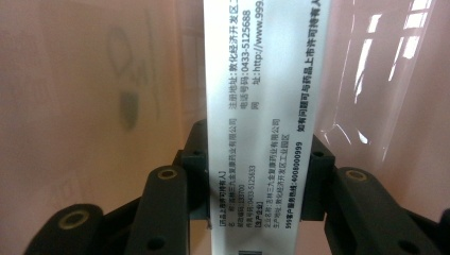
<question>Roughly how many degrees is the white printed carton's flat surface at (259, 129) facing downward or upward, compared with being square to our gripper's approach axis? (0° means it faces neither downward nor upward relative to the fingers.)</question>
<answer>Downward by 4 degrees</answer>
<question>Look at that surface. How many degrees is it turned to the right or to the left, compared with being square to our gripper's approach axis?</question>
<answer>To the left by 3 degrees</answer>
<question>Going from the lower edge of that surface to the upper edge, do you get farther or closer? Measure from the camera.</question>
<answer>Closer</answer>
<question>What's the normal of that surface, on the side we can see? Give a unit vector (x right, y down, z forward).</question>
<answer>[-0.04, 0.37, -0.93]</answer>
